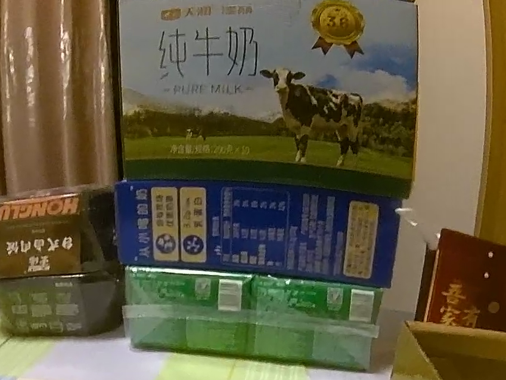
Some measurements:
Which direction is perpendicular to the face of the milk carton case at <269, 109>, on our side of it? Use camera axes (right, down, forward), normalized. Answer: x=-0.13, y=0.13, z=-0.98
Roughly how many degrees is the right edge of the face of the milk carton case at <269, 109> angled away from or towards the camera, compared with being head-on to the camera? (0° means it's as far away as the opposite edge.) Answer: 5° towards.
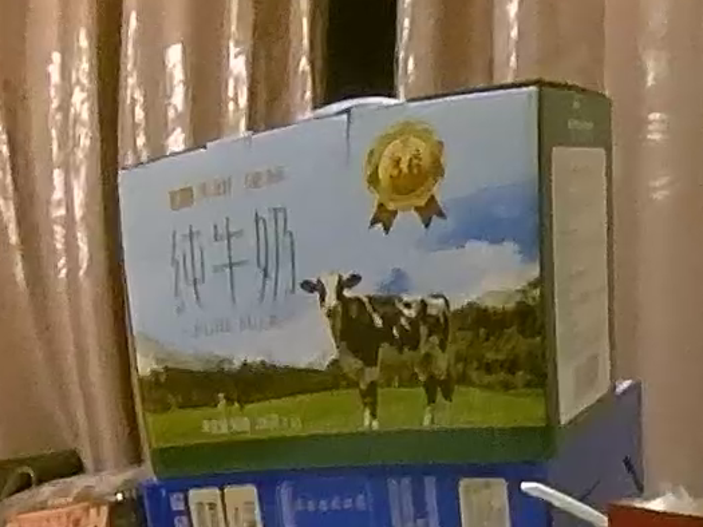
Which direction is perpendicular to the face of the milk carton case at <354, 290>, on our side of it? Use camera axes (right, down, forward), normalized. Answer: x=-0.49, y=0.11, z=-0.86
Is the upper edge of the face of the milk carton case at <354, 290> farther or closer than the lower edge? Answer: Closer.
